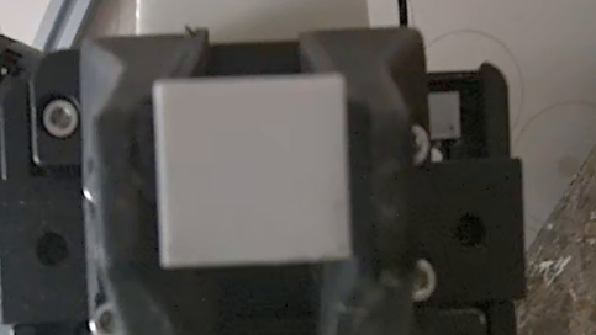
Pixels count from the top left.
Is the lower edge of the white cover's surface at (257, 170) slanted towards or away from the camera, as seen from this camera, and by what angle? Towards the camera by 4°.
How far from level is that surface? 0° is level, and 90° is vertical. 85°.
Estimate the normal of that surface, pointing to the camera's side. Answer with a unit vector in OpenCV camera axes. x=0.04, y=-0.08, z=-1.00
